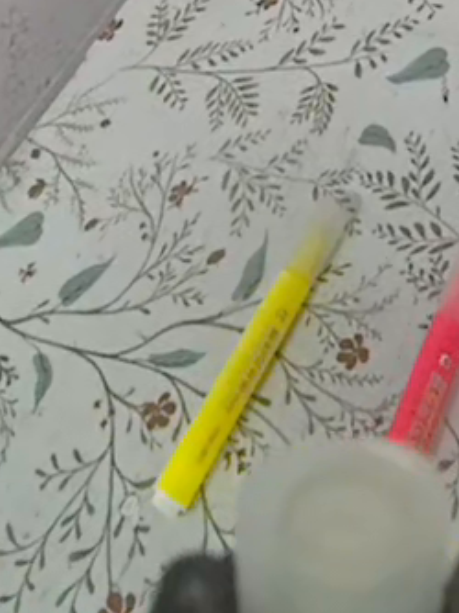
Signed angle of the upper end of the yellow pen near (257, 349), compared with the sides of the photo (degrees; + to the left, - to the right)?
-29

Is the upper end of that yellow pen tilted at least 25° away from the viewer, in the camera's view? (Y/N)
N

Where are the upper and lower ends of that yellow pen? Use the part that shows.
(339, 202) and (168, 507)

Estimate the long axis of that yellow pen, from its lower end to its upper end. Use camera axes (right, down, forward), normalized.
(0.52, -0.82, 0.25)

